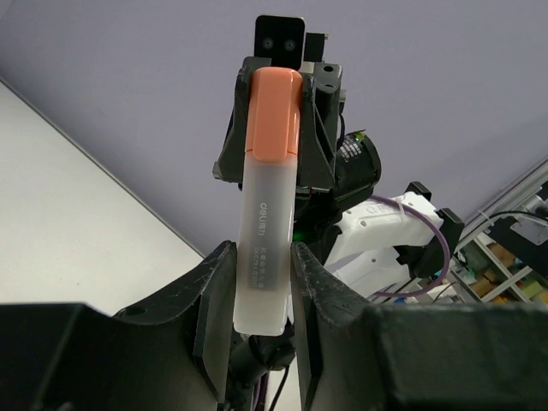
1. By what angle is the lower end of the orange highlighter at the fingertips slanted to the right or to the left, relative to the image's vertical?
to the left by 4 degrees
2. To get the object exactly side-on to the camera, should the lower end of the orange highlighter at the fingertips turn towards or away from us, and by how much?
0 degrees
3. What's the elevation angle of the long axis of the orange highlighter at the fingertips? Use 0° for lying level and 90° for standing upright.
46 degrees
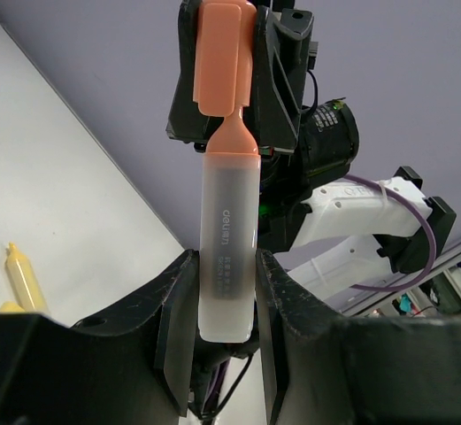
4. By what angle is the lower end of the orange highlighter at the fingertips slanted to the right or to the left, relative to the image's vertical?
to the right by 1 degree
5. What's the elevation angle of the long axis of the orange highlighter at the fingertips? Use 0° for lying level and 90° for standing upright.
35 degrees
